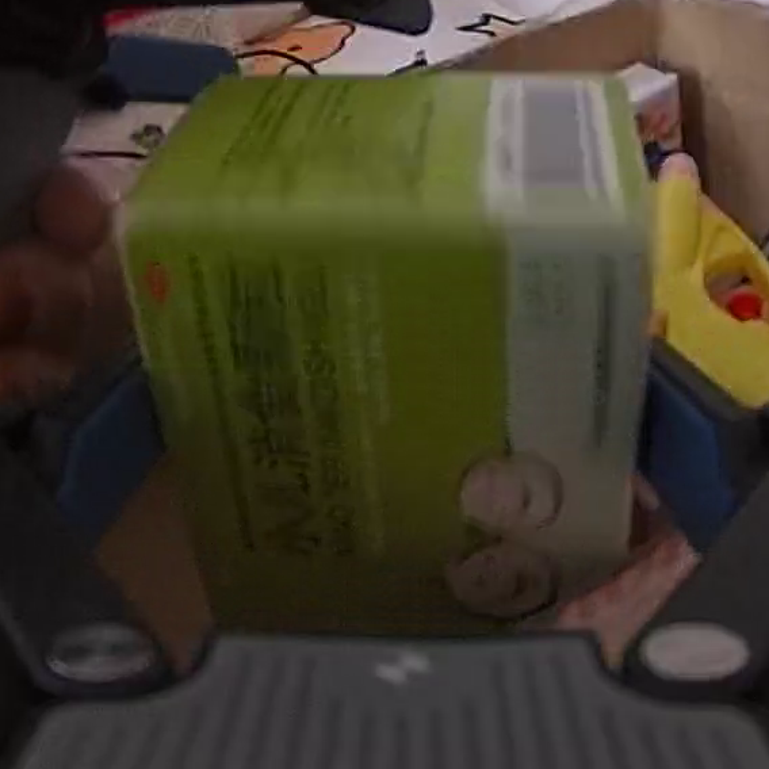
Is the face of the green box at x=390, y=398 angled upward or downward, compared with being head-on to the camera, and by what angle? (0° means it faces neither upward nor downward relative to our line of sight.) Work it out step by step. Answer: Normal (right, down, forward): [-0.10, 0.56, -0.82]
Result: 35° downward
